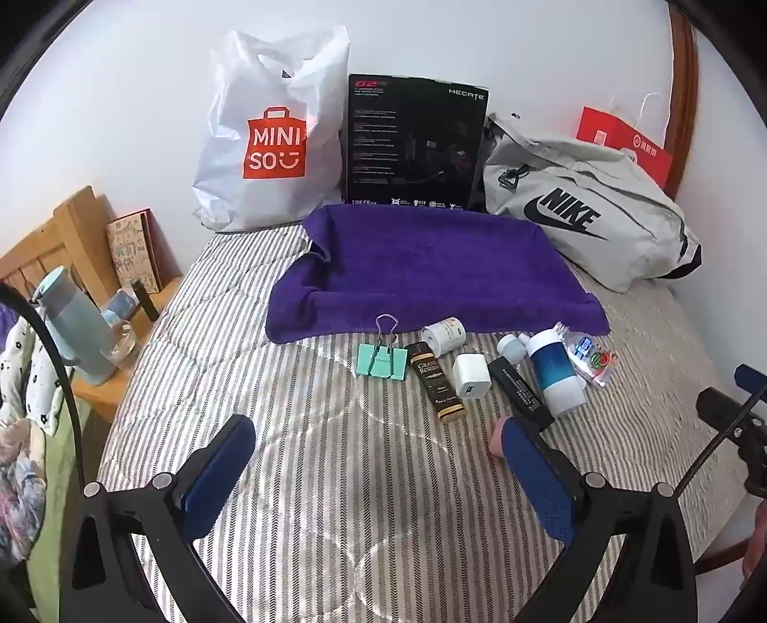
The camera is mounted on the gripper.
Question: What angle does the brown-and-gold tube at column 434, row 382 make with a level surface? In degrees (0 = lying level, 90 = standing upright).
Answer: 1°

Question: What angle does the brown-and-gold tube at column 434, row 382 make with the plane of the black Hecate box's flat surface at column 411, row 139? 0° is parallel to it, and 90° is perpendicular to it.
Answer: 71°

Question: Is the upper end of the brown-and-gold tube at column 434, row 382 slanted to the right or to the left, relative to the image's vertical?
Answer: Left

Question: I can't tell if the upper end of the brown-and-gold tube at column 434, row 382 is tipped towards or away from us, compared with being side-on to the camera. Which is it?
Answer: Away

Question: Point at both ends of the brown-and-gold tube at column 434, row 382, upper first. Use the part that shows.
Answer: column 412, row 342 and column 456, row 421

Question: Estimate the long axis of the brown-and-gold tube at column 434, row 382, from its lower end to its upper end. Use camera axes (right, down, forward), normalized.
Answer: (-0.36, -0.66, 0.66)

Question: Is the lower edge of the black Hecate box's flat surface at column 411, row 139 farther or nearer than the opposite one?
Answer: Farther

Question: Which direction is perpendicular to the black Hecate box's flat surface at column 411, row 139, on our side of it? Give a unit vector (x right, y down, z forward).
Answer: (0.04, 0.69, -0.73)

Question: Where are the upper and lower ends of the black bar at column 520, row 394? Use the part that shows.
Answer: column 492, row 360 and column 547, row 428

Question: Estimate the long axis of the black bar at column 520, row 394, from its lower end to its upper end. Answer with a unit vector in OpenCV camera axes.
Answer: (-0.44, -0.61, 0.65)

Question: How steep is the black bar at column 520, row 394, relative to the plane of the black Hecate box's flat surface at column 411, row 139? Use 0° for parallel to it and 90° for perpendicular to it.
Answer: 66°

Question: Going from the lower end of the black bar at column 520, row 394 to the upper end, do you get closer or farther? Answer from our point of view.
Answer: Farther

